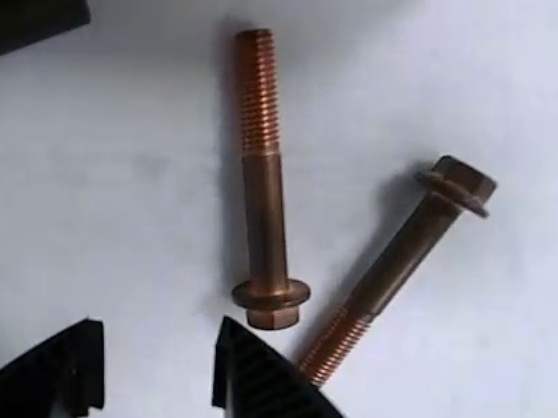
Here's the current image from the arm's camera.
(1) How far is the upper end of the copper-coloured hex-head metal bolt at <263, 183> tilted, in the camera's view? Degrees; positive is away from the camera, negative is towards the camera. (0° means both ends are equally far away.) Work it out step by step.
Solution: Ends: upper <252, 30>; lower <274, 329>
Axis, lower to upper (right, down, forward): [-0.08, -0.99, -0.14]
Result: -6
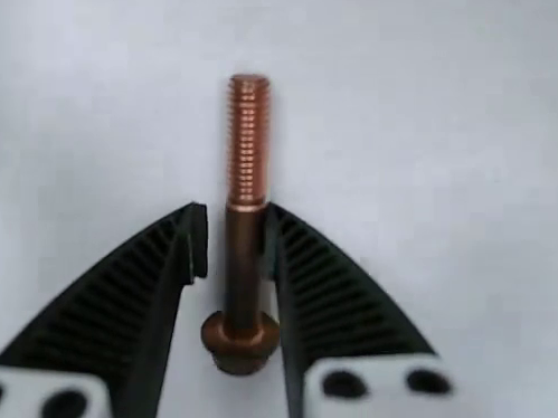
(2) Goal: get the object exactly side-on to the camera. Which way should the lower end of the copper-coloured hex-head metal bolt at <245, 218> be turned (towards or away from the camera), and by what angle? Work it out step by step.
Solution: Ends: lower <239, 374>; upper <250, 75>
Axis, upper to lower (right, down, forward): [-0.06, 0.94, 0.33]
Result: Turn it towards the camera by 23 degrees.
